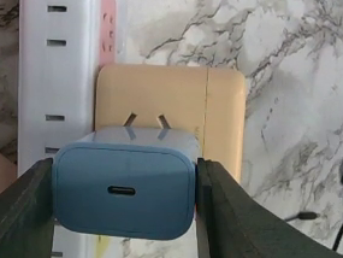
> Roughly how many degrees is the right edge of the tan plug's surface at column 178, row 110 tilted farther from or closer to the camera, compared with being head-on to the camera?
Closer by 2 degrees.
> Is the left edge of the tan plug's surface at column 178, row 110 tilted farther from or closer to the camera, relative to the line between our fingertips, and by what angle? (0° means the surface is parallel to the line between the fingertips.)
Farther by 6 degrees.
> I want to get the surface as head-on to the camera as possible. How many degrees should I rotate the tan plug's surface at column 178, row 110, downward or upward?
Turn it up by 2 degrees.
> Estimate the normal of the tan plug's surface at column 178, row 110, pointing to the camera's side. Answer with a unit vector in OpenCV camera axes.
x=-0.06, y=0.07, z=-1.00
